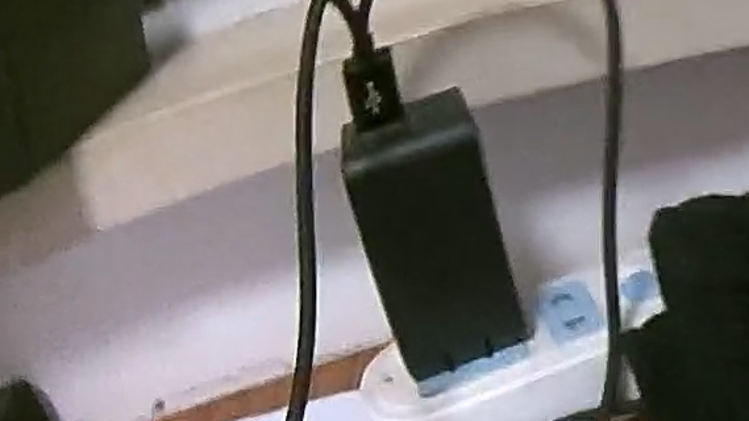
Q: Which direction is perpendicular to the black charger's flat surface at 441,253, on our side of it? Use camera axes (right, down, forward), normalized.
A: x=0.07, y=0.34, z=-0.94
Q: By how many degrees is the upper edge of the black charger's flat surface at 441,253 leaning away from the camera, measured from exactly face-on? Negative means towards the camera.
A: -23
